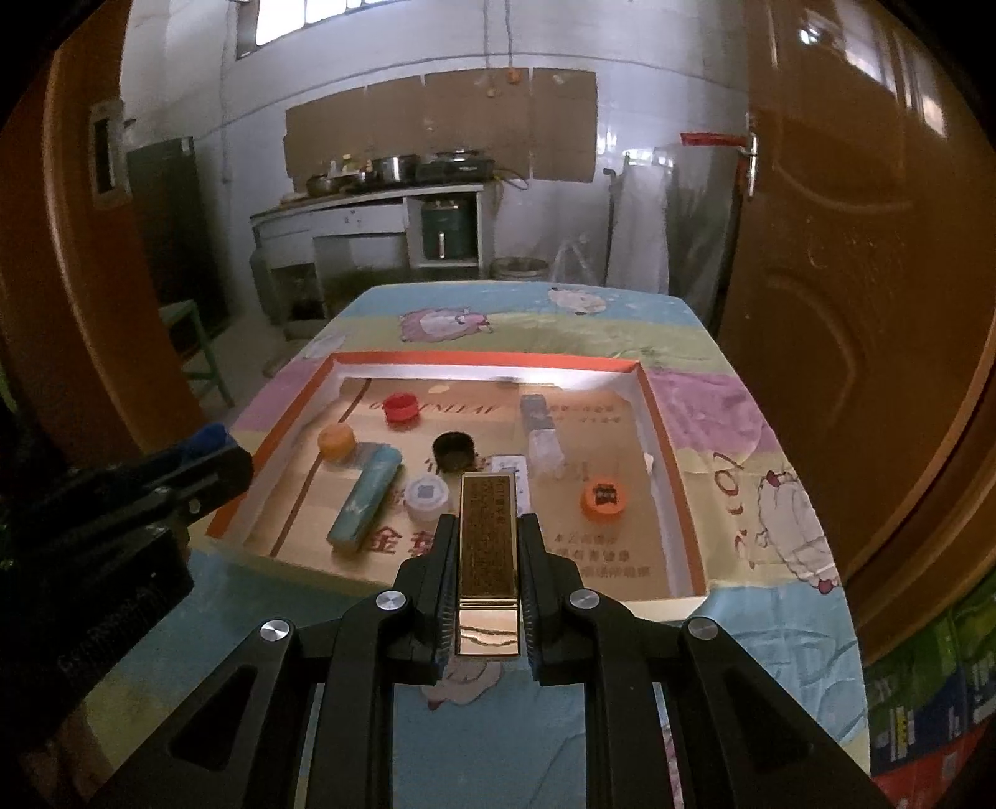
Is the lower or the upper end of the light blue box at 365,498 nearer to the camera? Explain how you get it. Ends: upper 392,446; lower 340,551
Axis, lower to upper (right, down, forward): x=0.20, y=-0.63, z=0.75
Result: The lower end.
